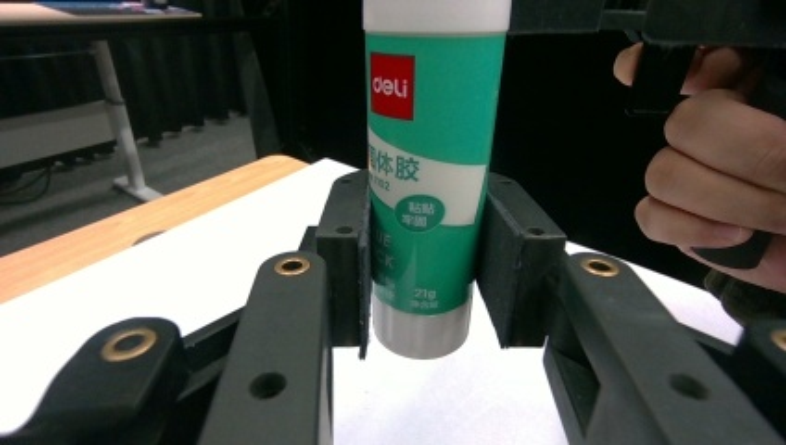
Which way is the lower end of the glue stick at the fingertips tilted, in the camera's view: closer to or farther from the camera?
Farther from the camera
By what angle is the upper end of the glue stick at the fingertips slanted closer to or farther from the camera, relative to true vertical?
Farther from the camera by 5°
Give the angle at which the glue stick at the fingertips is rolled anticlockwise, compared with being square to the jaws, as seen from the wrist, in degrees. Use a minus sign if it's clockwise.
-1
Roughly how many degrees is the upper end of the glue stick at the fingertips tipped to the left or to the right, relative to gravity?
To the left by 4°
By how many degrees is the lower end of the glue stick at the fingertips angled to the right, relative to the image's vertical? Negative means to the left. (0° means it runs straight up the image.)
-4
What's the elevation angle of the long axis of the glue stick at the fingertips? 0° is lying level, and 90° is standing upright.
84°
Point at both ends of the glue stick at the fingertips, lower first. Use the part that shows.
(415, 356) and (439, 0)
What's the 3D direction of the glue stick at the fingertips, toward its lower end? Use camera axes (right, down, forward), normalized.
(-0.02, 0.90, 0.43)
